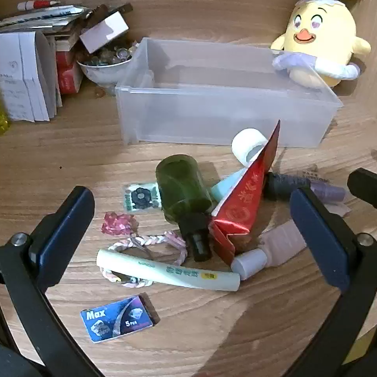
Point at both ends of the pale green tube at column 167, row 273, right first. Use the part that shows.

column 240, row 282 and column 97, row 255

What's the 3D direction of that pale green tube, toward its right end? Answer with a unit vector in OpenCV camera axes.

(0.98, 0.17, 0.00)

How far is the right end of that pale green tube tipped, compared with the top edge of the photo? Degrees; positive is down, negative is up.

11

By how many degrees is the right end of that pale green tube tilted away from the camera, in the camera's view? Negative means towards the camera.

-1

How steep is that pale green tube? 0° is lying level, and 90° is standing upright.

3 degrees

